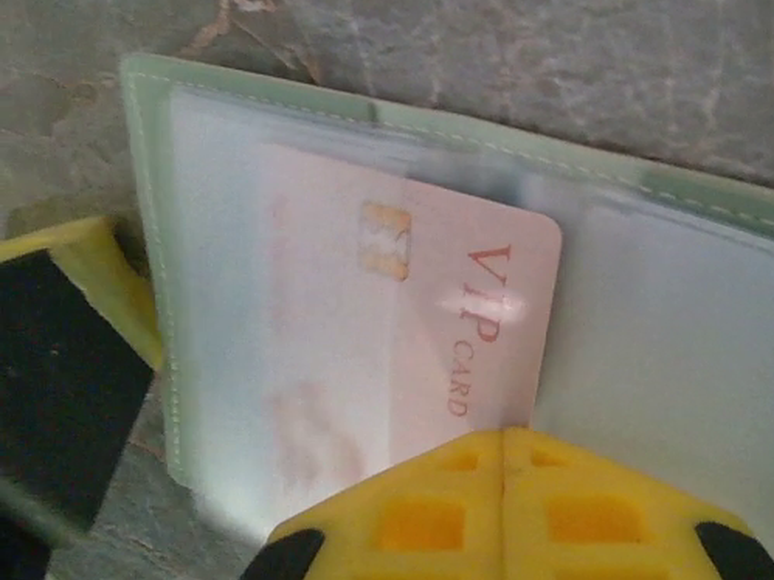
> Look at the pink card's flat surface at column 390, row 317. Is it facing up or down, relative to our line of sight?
down
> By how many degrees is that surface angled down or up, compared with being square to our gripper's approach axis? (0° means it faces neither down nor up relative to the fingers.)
up by 9 deg
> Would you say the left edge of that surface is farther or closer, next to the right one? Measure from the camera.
farther
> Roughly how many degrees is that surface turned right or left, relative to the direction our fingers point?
left by 28 deg
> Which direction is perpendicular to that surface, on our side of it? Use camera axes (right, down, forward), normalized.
(-0.62, 0.34, -0.71)
